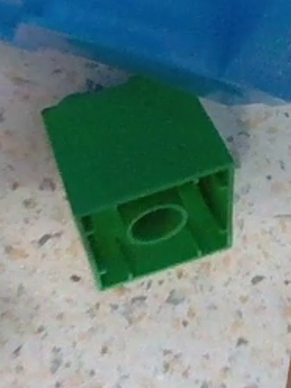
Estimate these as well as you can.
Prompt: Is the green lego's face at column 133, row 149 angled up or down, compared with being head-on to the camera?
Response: Up.

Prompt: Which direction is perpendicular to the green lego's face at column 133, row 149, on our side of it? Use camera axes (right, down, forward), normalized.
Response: (-0.09, -0.59, -0.81)

